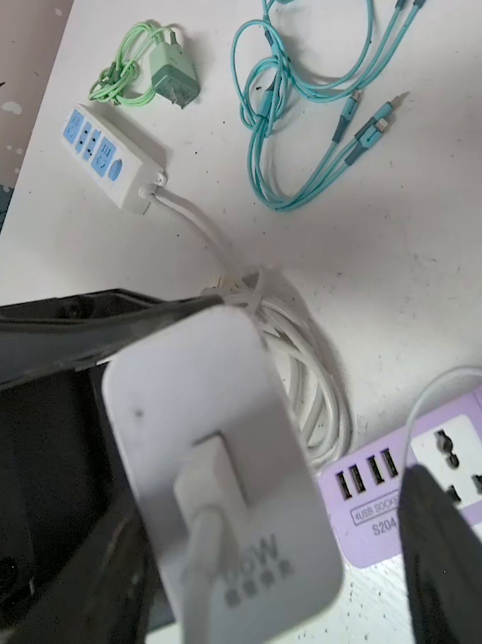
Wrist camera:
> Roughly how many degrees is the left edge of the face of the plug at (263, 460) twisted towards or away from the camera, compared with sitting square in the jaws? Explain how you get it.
Normal (right, down, forward): (-0.11, 0.04, -0.99)
Line between the fingertips: (1.00, 0.00, -0.08)
Result: 2° away from the camera
